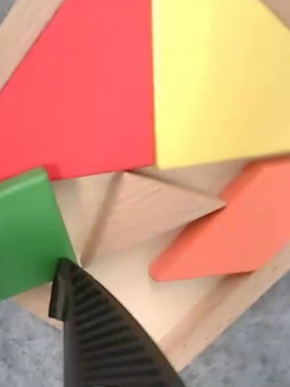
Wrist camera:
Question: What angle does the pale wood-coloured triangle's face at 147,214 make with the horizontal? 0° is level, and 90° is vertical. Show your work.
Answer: Normal (right, down, forward): (0.23, 0.33, -0.92)
Up: (0.31, 0.30, -0.90)
Result: 5 degrees

